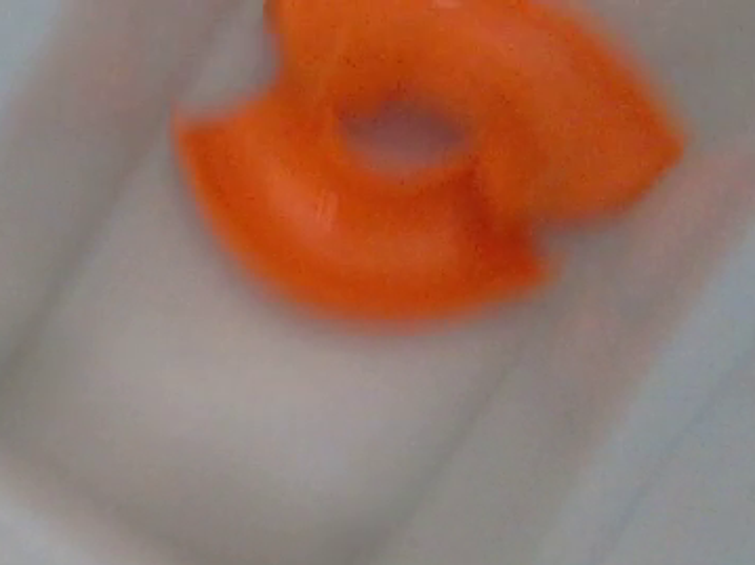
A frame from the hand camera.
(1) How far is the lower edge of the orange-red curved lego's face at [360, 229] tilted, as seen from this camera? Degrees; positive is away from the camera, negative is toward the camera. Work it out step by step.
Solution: Normal (right, down, forward): x=0.17, y=-0.09, z=-0.98
Result: -9
